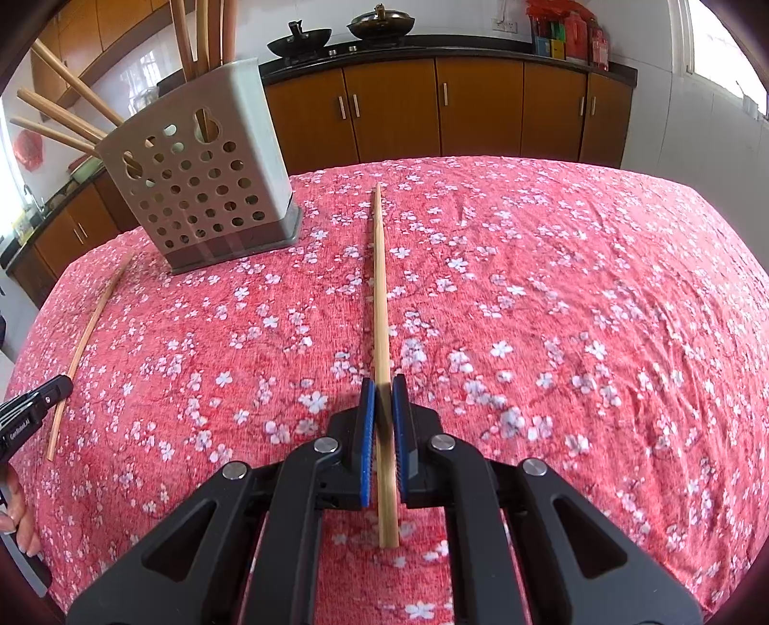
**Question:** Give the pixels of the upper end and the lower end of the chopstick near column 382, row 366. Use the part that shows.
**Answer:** column 377, row 182 and column 388, row 548

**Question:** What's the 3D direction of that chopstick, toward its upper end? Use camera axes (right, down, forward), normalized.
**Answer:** [-0.03, -0.77, 0.64]

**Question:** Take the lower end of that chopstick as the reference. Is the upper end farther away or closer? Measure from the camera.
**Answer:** Farther away.

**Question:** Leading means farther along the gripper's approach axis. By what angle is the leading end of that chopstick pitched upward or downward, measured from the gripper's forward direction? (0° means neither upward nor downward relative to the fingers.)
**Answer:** Up by 35°.

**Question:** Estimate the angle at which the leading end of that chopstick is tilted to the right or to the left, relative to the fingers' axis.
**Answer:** Left by 2°.

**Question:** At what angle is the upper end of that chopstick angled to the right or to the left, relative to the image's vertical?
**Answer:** Left by 2°.

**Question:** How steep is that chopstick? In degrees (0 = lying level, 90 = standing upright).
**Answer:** 1°.

